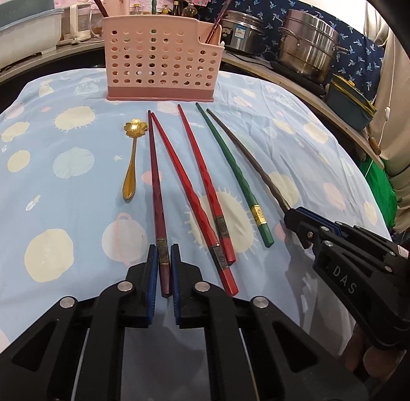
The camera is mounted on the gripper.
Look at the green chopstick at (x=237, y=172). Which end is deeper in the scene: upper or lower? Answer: Upper.
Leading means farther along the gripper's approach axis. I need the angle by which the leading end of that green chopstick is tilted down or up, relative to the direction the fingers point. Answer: 39° up.
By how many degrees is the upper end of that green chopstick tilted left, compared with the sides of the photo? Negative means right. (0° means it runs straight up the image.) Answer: 27
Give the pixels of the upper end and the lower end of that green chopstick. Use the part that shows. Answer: (x=196, y=103) and (x=270, y=246)
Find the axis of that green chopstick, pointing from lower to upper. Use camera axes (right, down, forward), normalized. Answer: (-0.27, -0.81, 0.52)
